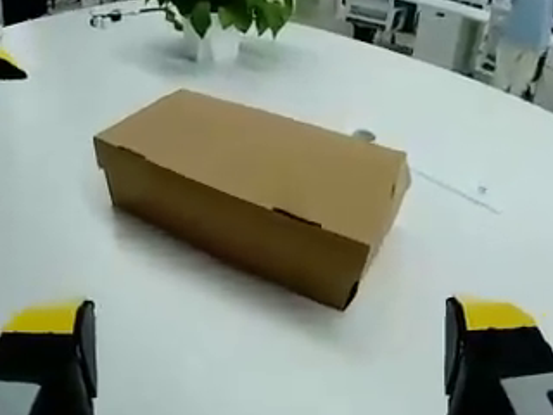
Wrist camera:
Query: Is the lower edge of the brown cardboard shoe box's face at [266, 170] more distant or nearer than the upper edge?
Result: nearer
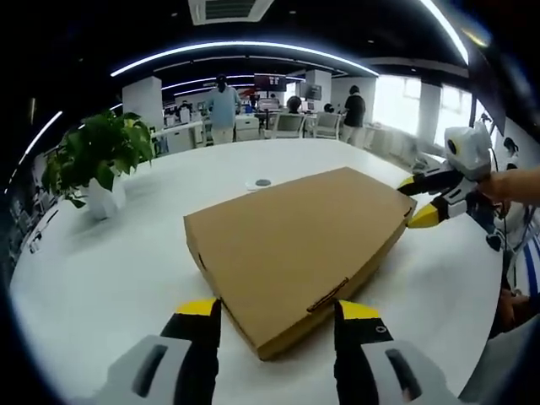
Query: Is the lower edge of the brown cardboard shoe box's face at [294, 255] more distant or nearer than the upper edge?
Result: nearer
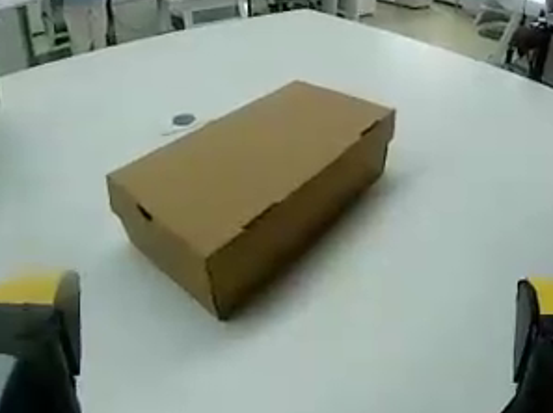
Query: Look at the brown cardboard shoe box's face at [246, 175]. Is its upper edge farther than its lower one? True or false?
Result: true
